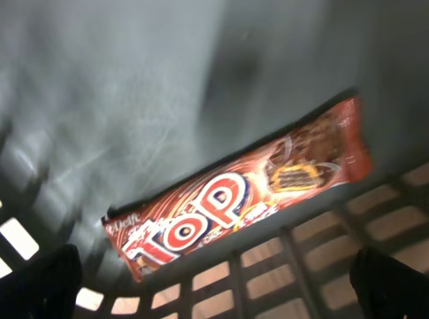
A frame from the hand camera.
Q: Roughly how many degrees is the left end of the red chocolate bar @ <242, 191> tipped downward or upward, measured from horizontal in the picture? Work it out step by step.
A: Ends: left <115, 253>; right <373, 126>
Result: down by 26 degrees
